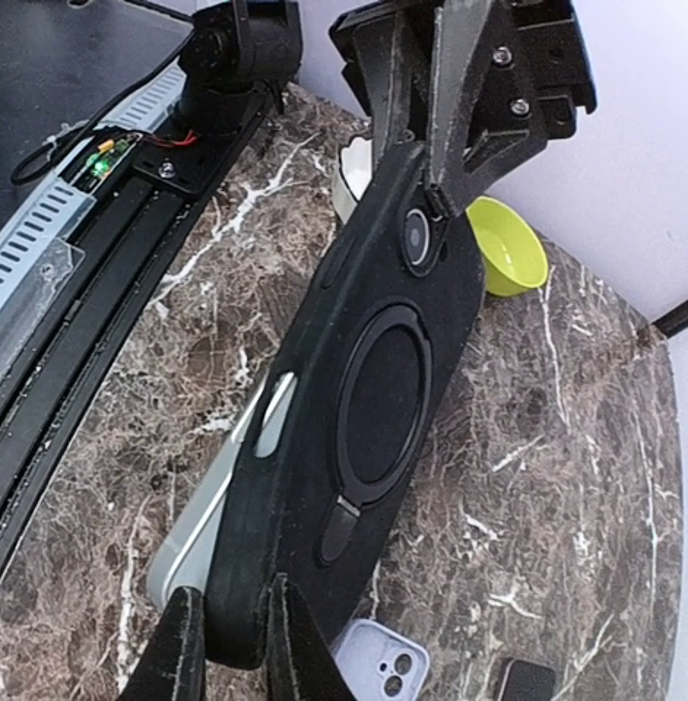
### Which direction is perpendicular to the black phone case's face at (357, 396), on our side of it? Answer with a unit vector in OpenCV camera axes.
x=0.83, y=0.13, z=-0.54

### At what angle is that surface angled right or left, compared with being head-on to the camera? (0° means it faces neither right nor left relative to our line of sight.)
right by 59°

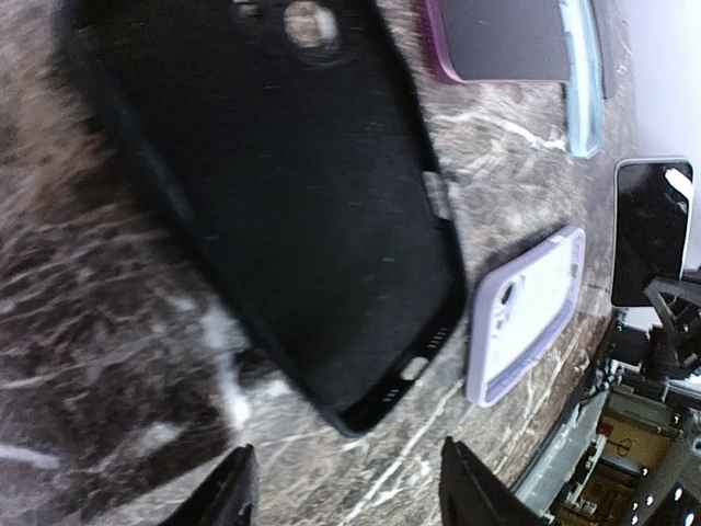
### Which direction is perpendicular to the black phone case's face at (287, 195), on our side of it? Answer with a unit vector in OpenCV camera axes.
x=0.64, y=0.20, z=-0.74

